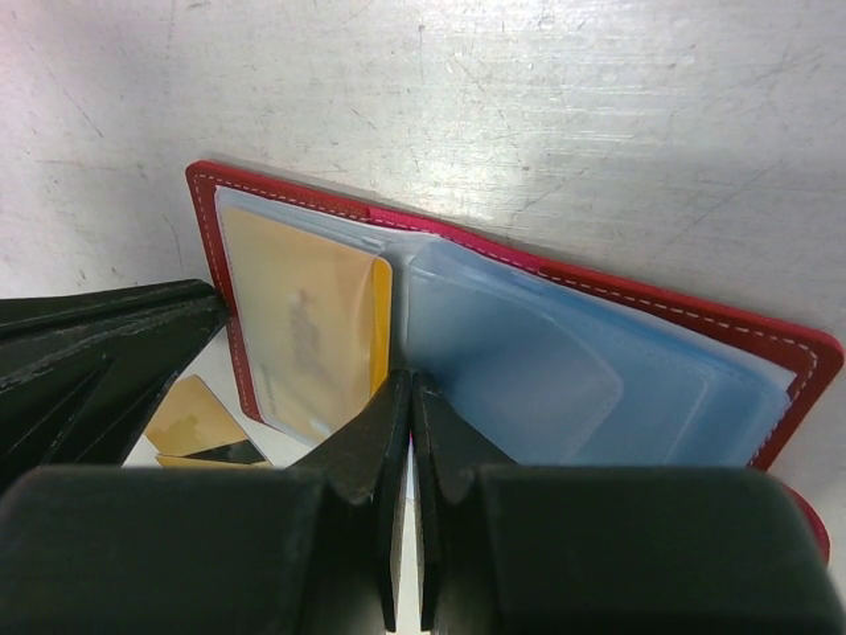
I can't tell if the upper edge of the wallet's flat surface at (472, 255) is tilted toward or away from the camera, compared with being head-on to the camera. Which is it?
Toward the camera.

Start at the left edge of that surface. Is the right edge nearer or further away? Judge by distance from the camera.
Nearer.

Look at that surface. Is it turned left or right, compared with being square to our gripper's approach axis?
Left.

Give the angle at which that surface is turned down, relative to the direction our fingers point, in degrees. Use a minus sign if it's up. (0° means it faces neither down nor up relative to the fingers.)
-13

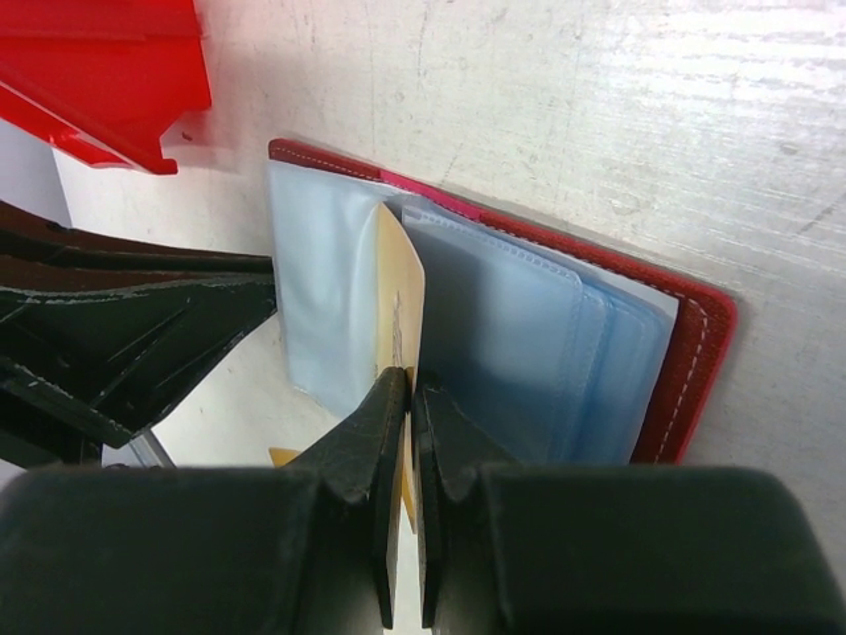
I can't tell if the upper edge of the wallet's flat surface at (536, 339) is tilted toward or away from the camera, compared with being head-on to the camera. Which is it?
Toward the camera.

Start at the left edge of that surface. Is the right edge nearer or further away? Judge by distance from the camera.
Nearer.

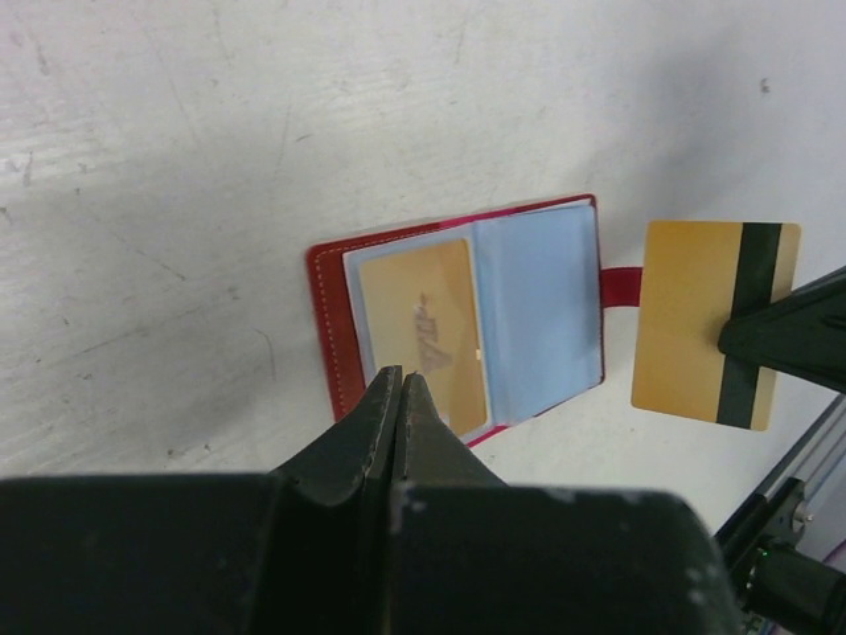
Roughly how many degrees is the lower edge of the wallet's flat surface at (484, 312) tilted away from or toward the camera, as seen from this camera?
Away from the camera by 9°.

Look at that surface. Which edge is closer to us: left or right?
The left edge.

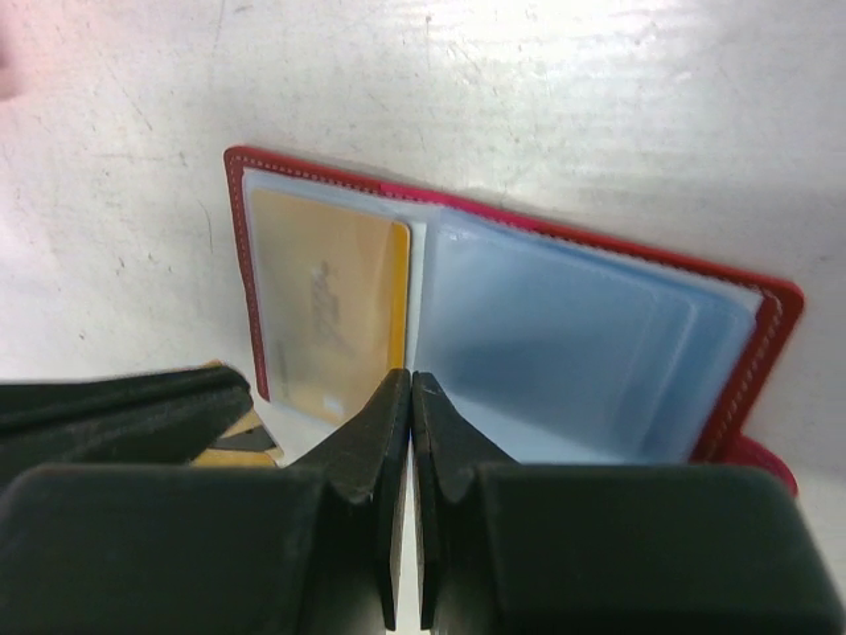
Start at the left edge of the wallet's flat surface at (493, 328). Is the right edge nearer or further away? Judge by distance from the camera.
Nearer.

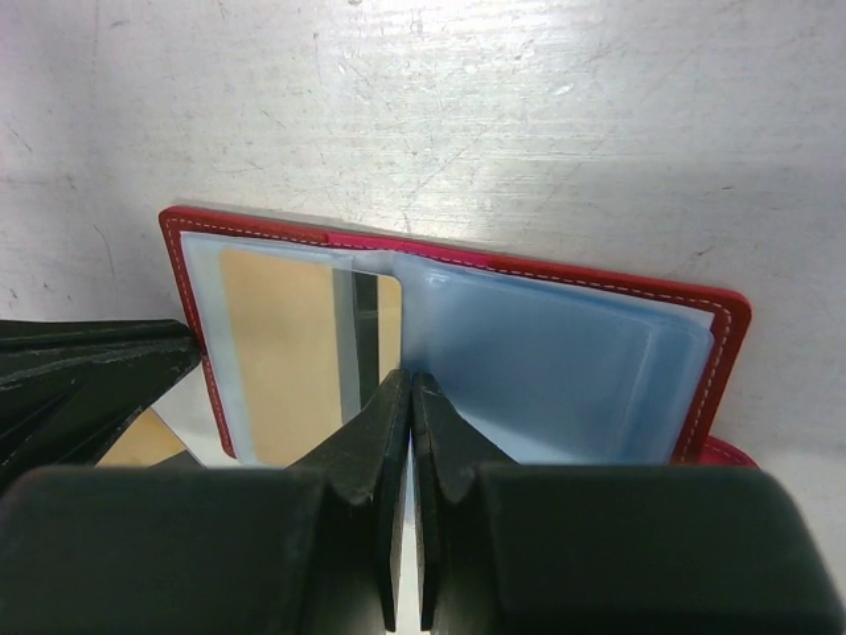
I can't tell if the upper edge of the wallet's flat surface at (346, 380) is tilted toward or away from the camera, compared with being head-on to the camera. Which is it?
Toward the camera.

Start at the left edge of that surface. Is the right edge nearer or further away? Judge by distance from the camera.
Nearer.

